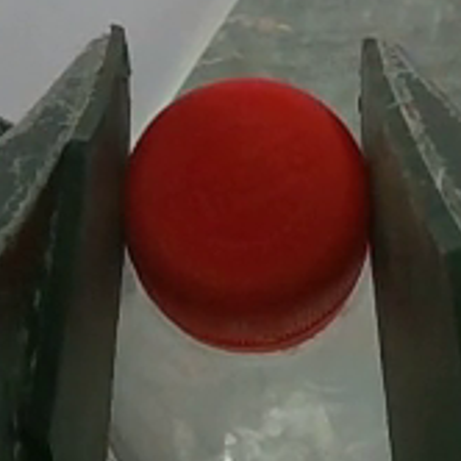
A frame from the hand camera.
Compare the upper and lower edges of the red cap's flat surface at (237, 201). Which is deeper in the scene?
The upper edge.
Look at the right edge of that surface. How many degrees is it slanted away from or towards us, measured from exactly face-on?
2 degrees towards us.
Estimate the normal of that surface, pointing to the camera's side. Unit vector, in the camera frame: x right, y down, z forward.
(-0.03, -0.32, -0.95)
